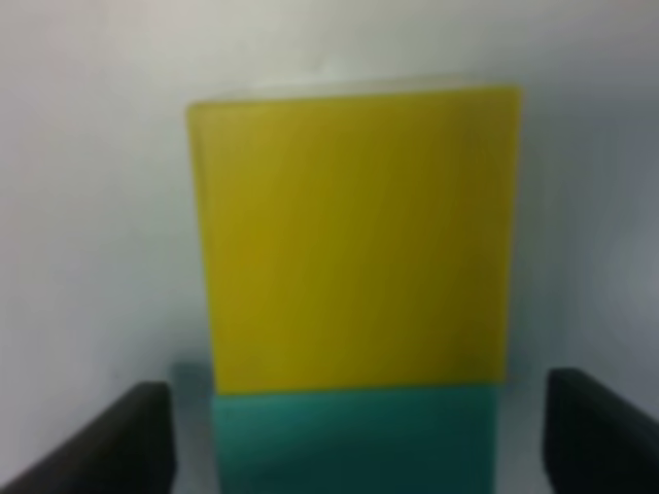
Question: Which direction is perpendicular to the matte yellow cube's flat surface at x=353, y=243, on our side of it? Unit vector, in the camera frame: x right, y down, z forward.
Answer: [0.03, 0.31, -0.95]

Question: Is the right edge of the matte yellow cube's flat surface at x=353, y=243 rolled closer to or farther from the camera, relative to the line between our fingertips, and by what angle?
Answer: 0°

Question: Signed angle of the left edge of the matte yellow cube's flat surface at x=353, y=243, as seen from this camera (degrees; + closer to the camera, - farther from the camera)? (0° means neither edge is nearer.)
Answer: 4

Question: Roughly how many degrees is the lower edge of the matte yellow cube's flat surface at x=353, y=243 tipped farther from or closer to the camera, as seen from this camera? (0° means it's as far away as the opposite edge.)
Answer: farther from the camera by 18°

